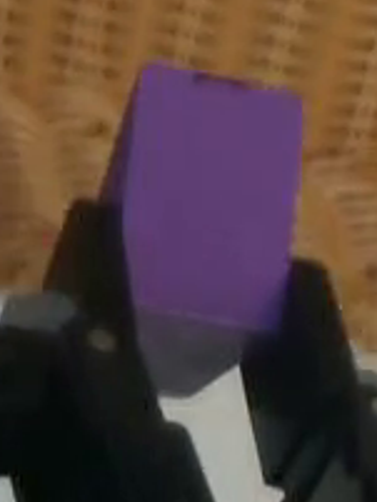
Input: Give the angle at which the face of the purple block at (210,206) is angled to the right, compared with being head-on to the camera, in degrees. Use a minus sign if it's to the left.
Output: 16
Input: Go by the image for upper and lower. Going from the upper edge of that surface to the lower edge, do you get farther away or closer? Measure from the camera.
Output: Closer.
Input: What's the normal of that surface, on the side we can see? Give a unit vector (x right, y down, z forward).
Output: x=0.23, y=-0.47, z=-0.85
